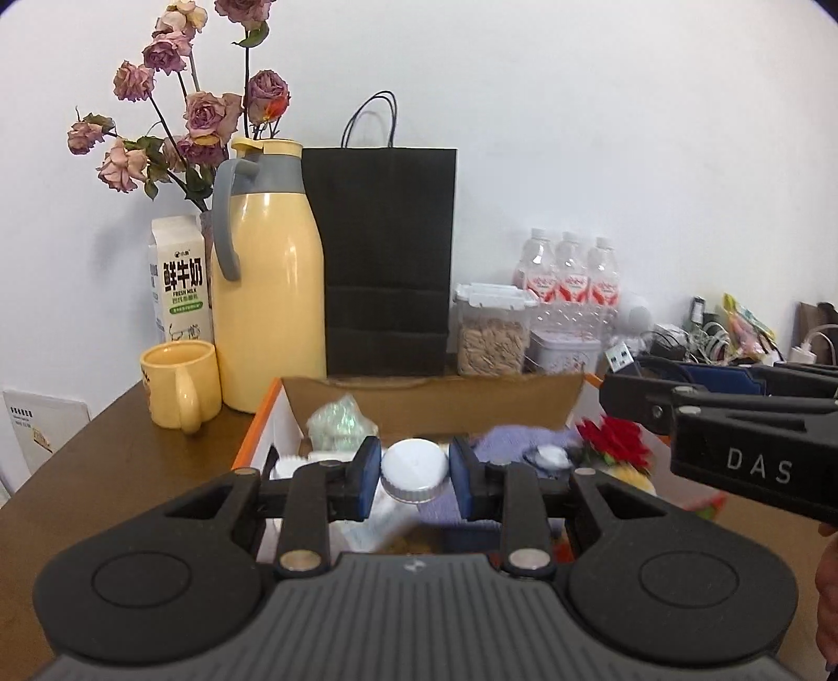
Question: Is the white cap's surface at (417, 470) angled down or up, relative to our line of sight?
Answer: up

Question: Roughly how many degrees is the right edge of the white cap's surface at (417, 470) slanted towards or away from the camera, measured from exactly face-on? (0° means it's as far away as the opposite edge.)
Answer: 0°

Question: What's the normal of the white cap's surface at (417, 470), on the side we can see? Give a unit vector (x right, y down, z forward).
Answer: [0.00, -0.73, -0.69]

